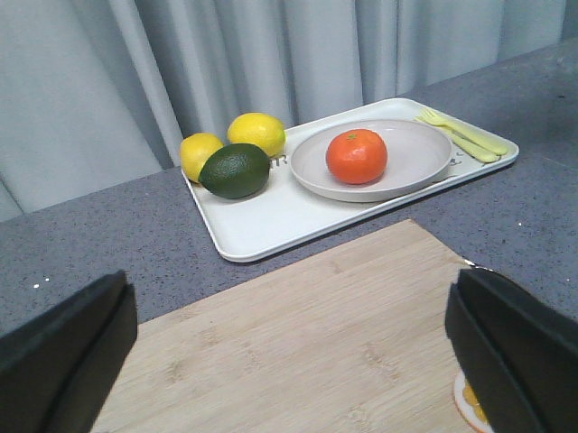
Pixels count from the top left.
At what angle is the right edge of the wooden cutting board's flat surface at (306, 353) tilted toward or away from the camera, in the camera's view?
8 degrees toward

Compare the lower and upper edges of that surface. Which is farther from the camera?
upper

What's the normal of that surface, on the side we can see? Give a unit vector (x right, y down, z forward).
x=-0.14, y=-0.81, z=-0.57

